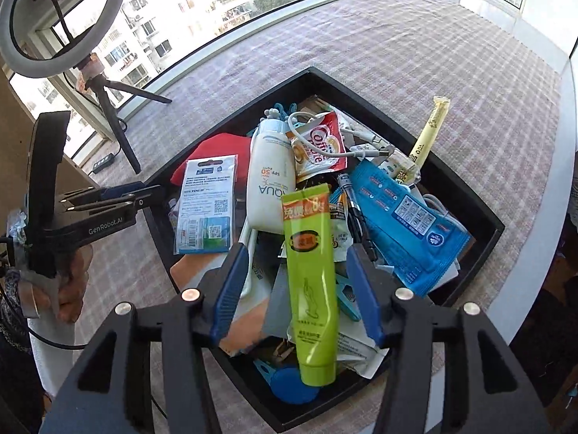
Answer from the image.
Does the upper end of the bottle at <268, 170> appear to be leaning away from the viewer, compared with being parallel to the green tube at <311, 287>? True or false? True
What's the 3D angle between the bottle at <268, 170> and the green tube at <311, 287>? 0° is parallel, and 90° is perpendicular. 15 degrees
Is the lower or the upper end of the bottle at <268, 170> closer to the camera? The lower end
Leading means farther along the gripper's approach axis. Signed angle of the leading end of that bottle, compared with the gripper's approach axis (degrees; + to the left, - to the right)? 2
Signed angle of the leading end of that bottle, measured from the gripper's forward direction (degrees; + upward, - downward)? 35
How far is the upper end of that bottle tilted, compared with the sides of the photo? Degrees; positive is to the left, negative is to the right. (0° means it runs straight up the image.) -4
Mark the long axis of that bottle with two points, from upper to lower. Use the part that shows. <274, 108> and <264, 233>
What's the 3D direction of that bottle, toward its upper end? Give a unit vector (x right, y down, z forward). (-0.01, -0.84, 0.55)
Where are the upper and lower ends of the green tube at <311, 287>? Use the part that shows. <301, 186> and <321, 386>
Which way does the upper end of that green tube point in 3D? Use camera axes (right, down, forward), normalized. (-0.07, -0.94, 0.32)
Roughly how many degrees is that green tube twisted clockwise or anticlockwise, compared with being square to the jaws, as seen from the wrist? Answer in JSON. {"direction": "anticlockwise", "degrees": 7}
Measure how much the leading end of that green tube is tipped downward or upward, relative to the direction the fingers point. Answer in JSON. {"direction": "up", "degrees": 49}
